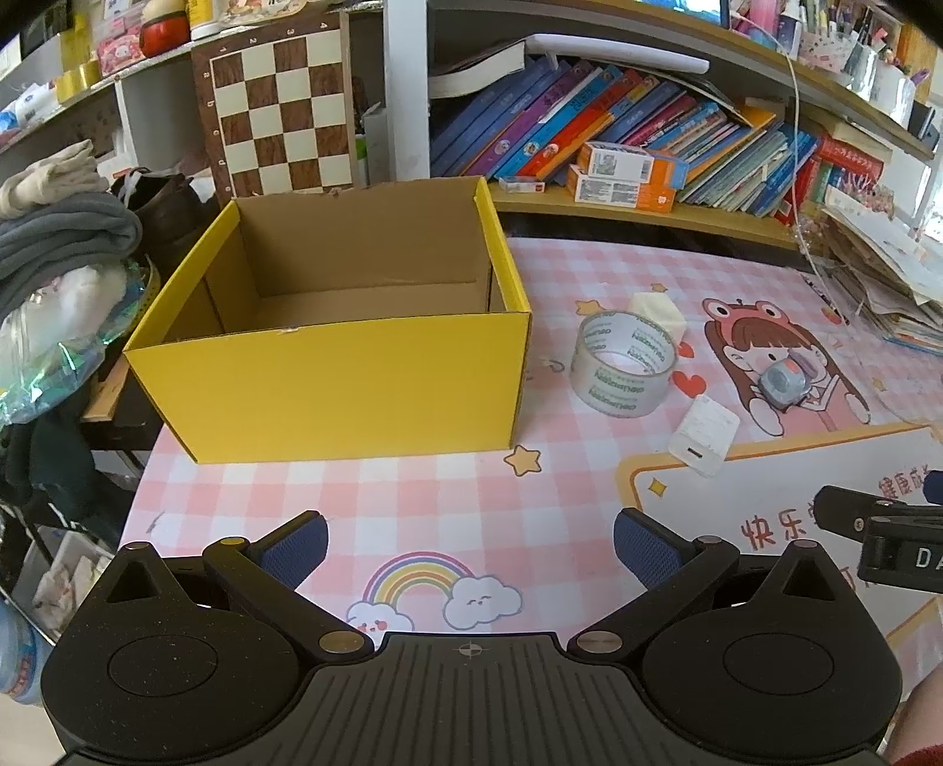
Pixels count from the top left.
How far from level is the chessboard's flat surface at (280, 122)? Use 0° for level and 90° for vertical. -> 90 deg
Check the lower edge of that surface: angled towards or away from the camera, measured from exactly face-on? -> away
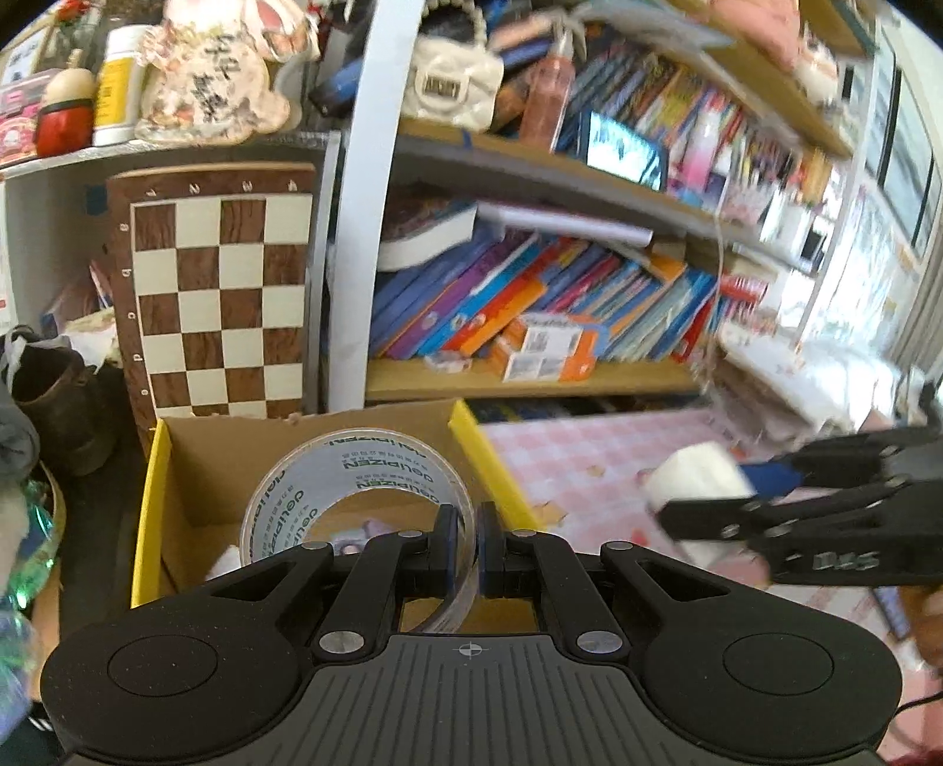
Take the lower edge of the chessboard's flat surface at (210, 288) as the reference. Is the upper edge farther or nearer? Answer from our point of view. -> nearer
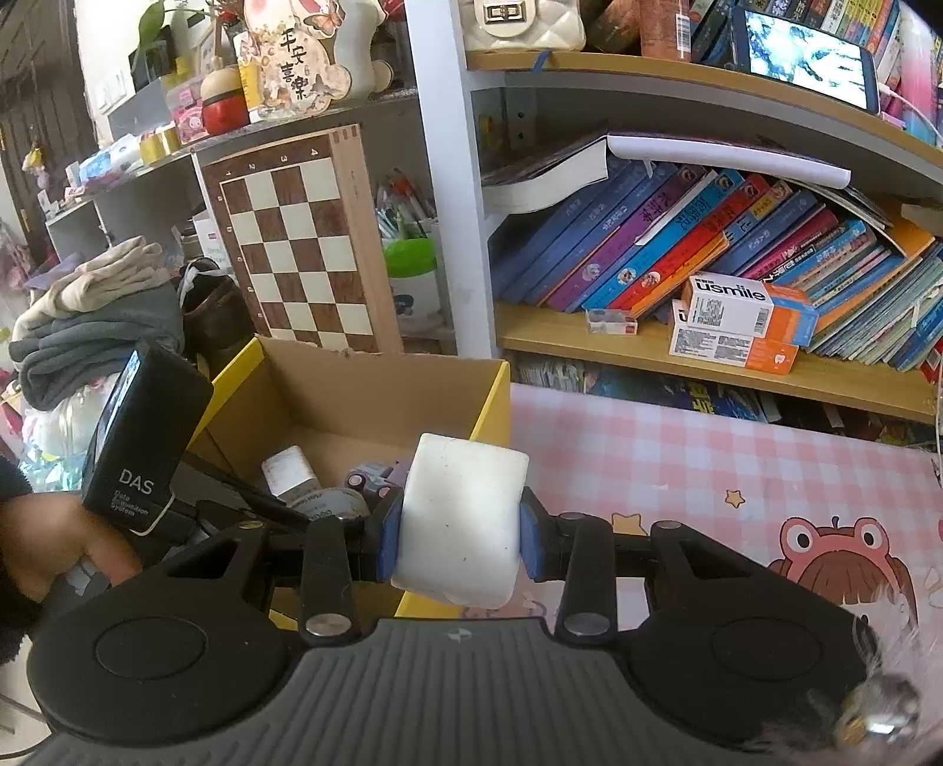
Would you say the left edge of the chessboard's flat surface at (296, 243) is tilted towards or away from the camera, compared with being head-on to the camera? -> away
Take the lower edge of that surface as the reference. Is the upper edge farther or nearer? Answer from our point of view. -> nearer
